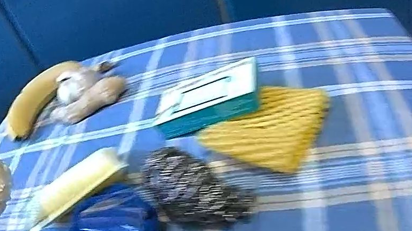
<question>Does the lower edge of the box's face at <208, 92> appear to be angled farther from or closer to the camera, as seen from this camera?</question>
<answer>Closer.</answer>
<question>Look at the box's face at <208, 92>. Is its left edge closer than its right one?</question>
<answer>No.</answer>
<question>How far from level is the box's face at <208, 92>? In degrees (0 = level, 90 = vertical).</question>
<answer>14°.</answer>
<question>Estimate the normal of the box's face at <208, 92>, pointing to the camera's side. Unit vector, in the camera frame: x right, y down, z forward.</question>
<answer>x=-0.49, y=-0.67, z=-0.56</answer>
